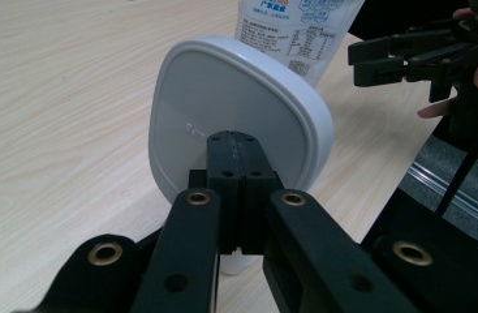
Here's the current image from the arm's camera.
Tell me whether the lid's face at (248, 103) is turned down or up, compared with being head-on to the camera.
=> down
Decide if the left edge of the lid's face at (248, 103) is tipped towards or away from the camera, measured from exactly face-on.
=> away
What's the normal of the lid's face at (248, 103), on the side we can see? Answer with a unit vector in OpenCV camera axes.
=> [-0.35, 0.43, -0.83]
